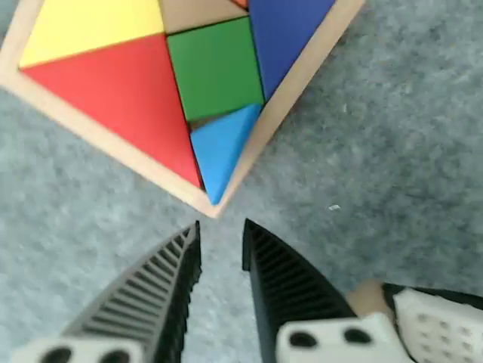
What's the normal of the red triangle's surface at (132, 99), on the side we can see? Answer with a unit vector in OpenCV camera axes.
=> [-0.09, 0.27, -0.96]
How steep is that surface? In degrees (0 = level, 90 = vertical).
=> 1°
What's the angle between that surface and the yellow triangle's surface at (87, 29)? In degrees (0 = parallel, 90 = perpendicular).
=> 1°
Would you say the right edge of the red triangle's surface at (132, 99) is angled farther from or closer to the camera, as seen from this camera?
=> Closer
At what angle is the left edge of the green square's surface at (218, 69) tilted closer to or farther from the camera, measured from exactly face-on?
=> 6° farther
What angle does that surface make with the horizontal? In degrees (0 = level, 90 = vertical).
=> 3°
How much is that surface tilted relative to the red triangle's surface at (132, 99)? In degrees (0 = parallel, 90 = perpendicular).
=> 2°
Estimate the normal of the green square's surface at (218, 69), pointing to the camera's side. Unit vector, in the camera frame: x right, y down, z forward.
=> [-0.05, 0.25, -0.97]
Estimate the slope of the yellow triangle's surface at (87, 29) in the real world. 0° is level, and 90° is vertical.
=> 1°
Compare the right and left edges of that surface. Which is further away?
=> Left
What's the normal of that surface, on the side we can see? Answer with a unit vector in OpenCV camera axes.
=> [-0.10, 0.25, -0.96]
